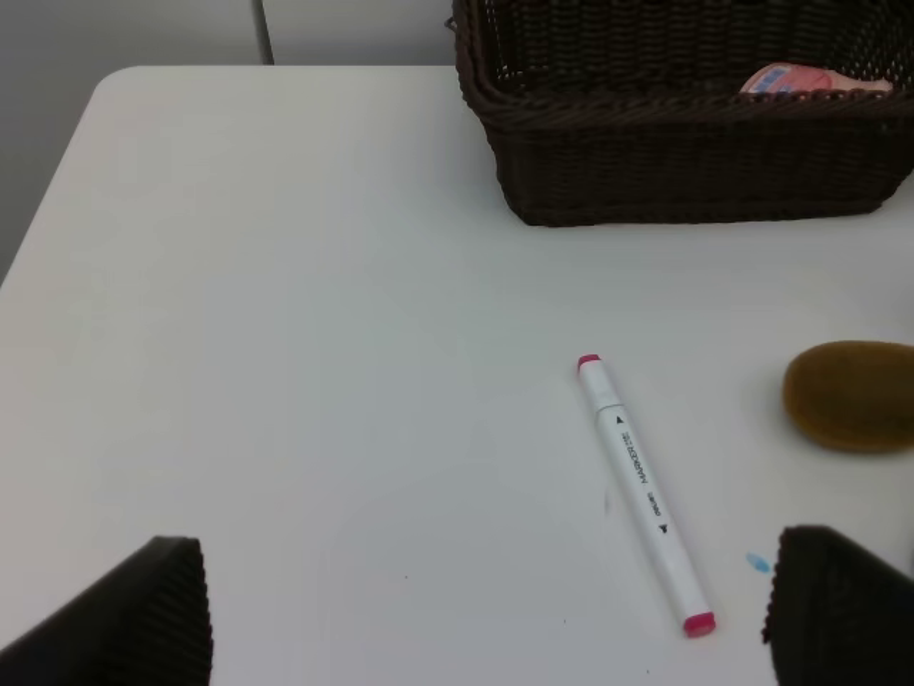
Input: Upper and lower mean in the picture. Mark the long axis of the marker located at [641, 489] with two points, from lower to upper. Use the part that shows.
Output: [702, 636] and [585, 356]
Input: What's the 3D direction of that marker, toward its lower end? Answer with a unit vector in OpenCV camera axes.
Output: (0.21, 0.74, -0.64)
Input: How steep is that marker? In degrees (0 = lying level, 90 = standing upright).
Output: 1 degree
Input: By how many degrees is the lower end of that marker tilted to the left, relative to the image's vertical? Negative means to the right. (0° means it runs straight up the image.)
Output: -23
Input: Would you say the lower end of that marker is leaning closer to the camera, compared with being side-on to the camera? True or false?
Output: true
